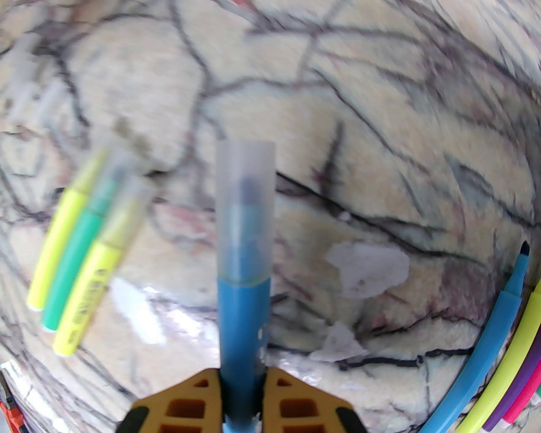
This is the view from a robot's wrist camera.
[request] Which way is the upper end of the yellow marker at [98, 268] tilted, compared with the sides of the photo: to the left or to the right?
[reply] Right.
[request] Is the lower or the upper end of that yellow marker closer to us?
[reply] Upper.
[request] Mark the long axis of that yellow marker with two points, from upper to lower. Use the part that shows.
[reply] [147, 181] and [60, 355]
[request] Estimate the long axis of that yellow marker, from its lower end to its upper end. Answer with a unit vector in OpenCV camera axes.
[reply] [0.60, -0.80, -0.07]
